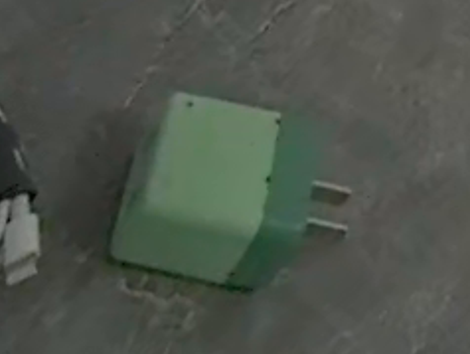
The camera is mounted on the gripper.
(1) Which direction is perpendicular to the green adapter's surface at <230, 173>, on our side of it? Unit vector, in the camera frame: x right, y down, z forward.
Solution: (0.33, -0.55, -0.77)
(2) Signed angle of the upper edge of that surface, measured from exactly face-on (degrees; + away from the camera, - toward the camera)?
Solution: 36
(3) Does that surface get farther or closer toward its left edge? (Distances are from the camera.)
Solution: closer
